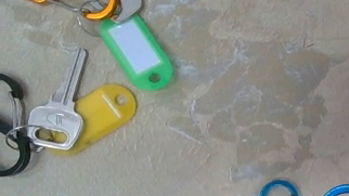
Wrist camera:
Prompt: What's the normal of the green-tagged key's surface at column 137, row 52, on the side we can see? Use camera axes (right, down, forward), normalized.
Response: x=-0.19, y=-0.34, z=-0.92

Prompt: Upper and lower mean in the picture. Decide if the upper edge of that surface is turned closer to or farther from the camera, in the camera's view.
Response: farther

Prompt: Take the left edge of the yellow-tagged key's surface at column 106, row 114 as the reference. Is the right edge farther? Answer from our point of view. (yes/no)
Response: no

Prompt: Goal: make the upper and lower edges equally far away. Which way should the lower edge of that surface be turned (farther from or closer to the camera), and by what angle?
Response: turn it 8 degrees farther from the camera

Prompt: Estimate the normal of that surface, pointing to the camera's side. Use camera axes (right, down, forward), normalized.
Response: x=-0.09, y=-0.18, z=-0.98

